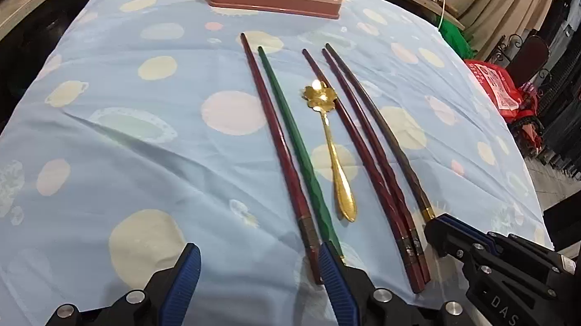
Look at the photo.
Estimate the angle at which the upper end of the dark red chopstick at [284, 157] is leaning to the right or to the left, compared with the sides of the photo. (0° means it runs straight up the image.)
To the left by 18 degrees
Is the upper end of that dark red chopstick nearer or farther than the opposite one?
Farther
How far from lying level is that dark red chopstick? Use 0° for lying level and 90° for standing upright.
0 degrees
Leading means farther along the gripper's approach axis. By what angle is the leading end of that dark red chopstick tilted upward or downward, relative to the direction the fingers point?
Upward by 47 degrees
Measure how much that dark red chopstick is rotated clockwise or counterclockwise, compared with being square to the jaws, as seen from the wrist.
Counterclockwise by 17 degrees
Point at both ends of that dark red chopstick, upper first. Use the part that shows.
[241, 33] and [322, 283]
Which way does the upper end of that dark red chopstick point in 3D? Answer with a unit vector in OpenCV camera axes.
x=-0.28, y=-0.84, z=0.48
